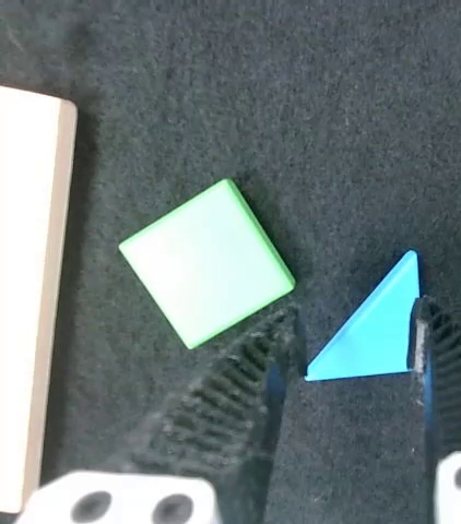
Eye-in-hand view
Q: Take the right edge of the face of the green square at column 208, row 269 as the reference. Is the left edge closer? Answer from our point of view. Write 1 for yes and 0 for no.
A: 0
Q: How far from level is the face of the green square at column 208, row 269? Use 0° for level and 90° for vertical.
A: 0 degrees
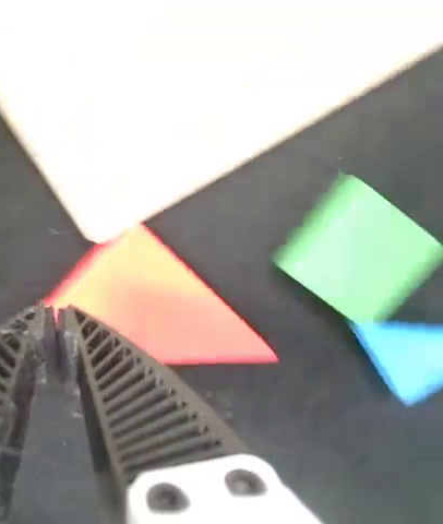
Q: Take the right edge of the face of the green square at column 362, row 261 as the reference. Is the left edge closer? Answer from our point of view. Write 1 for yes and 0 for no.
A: 1
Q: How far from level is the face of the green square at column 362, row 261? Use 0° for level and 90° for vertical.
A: 4 degrees
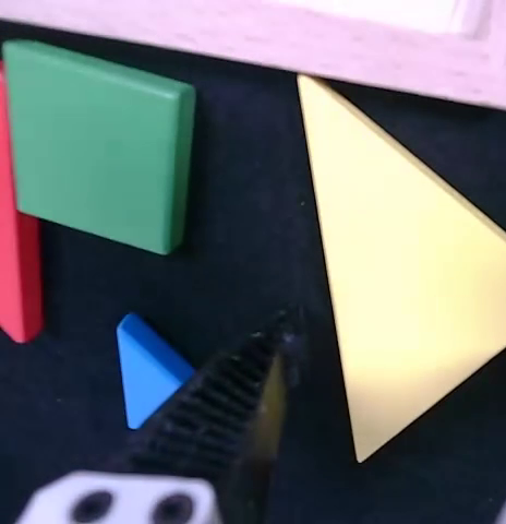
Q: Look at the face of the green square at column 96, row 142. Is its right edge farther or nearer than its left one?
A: nearer
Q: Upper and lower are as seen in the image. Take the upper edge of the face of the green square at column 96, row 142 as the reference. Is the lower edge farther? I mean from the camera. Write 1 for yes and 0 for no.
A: 1
